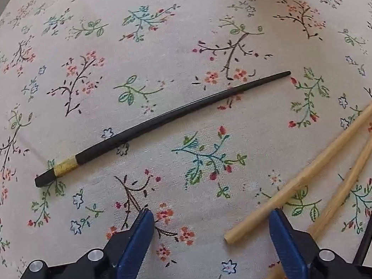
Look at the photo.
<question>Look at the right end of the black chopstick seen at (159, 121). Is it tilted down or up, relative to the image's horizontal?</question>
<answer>up</answer>
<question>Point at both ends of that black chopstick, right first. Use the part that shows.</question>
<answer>(290, 72) and (35, 184)</answer>
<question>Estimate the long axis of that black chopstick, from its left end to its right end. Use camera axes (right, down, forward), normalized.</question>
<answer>[0.92, -0.39, 0.05]</answer>
